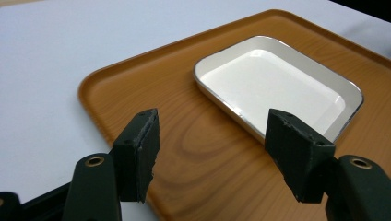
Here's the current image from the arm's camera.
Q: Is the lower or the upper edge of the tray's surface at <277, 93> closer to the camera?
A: Lower
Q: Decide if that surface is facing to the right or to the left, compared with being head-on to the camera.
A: Right
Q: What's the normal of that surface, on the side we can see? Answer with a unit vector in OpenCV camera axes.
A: x=0.10, y=-0.63, z=-0.77
